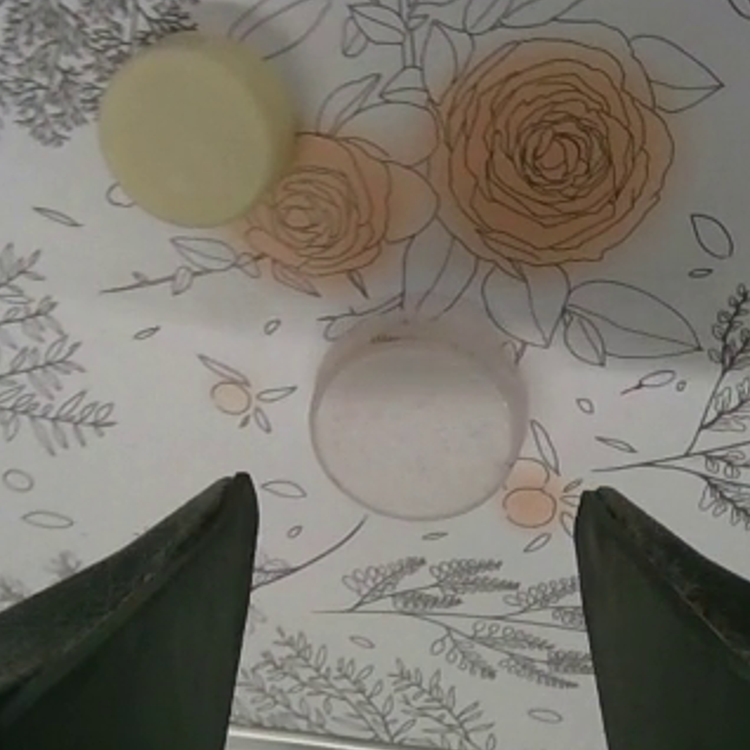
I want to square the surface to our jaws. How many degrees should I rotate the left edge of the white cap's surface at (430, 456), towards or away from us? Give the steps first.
Normal (right, down, forward): x=-0.24, y=0.34, z=-0.91
Line between the fingertips: x=1.00, y=0.00, z=-0.06
Result: turn it towards us by 11 deg
